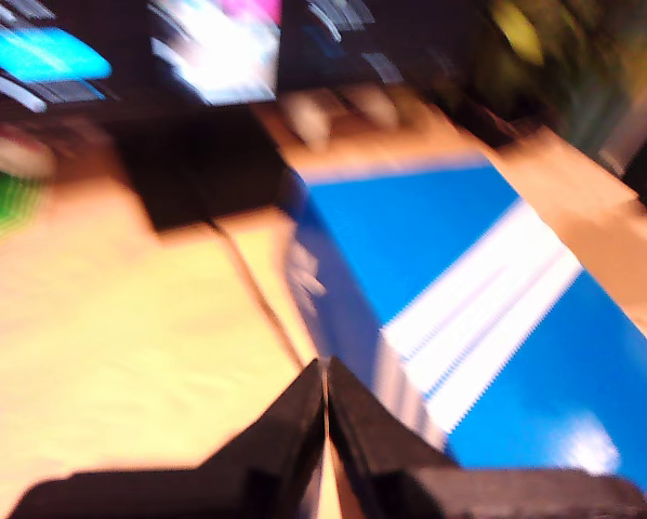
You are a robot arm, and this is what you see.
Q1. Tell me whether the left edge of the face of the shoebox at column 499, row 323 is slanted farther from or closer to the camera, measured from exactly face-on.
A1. closer

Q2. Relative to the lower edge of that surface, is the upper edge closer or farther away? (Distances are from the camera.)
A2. farther away

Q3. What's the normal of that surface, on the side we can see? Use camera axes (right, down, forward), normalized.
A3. x=0.20, y=-0.68, z=-0.71

